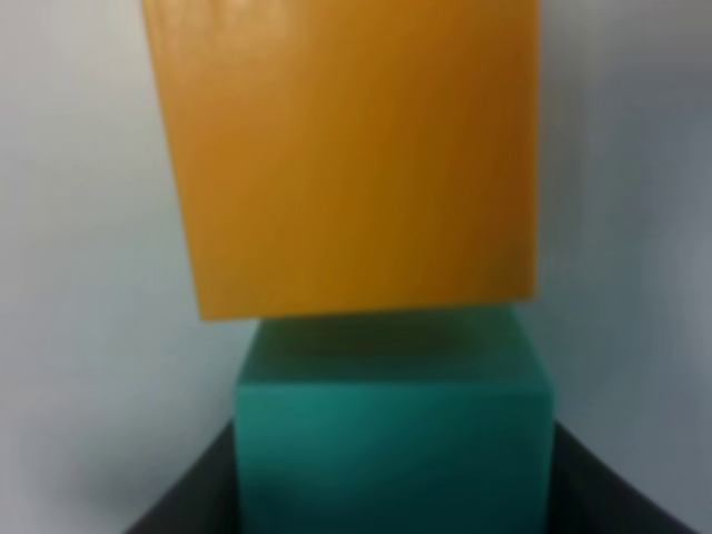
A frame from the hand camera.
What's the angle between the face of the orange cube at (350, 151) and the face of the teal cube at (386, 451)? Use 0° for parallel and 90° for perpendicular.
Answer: 3 degrees.
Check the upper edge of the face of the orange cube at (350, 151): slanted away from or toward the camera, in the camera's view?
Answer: Toward.
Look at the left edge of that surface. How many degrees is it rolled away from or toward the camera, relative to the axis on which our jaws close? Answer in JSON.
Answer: {"direction": "none", "degrees": 0}
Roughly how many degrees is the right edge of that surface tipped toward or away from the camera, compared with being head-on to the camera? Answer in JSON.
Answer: {"direction": "away", "degrees": 1}
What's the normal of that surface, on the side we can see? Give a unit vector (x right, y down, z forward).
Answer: [0.03, 0.31, -0.95]
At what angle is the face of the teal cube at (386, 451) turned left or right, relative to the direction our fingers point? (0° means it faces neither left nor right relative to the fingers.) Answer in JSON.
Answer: {"direction": "left", "degrees": 3}
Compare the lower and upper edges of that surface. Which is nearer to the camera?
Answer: Upper.
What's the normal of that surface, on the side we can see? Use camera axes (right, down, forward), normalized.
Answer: [-0.02, 0.28, -0.96]
